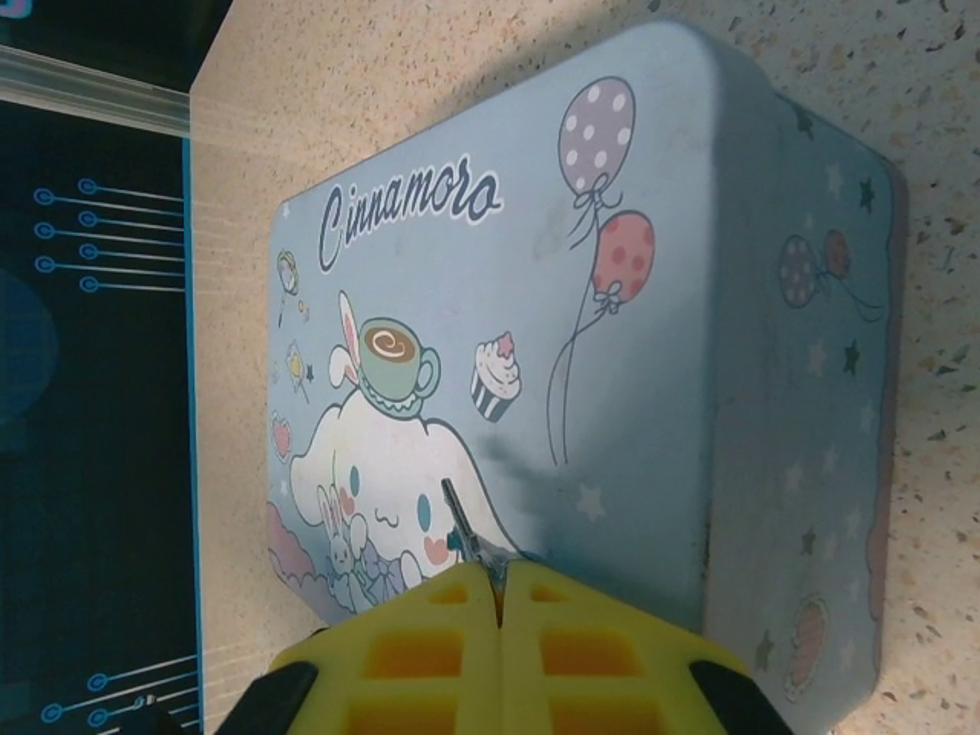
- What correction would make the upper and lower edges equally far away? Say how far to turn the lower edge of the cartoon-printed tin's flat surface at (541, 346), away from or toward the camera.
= turn it 2° away from the camera
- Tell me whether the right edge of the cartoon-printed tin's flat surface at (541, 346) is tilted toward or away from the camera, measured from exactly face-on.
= toward
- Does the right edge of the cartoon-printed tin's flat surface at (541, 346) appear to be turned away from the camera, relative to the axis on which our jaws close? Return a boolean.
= false
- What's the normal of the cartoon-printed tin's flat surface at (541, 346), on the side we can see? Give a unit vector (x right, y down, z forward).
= (-0.79, 0.00, -0.62)
